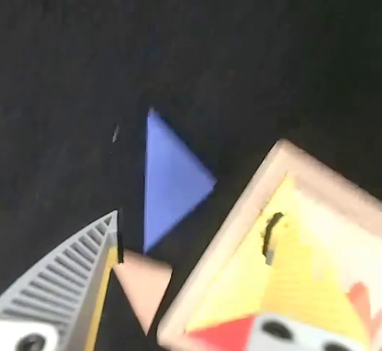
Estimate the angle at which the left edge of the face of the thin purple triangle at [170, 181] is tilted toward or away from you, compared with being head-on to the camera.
toward me by 7°
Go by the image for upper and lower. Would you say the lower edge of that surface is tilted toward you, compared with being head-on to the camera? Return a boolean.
false
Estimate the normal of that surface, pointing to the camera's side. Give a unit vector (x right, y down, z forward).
[0.17, 0.22, -0.96]
